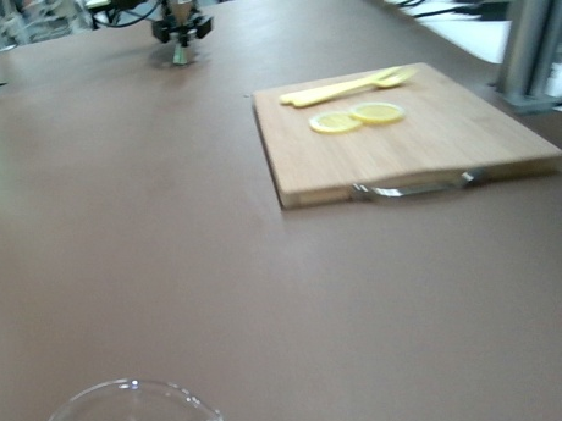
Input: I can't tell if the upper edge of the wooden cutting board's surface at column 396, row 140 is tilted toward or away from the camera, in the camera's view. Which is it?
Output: away
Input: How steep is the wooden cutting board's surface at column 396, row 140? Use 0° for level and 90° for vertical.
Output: 1 degree
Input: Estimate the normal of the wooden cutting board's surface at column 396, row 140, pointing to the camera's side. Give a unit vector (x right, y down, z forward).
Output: x=-0.06, y=-0.86, z=-0.50
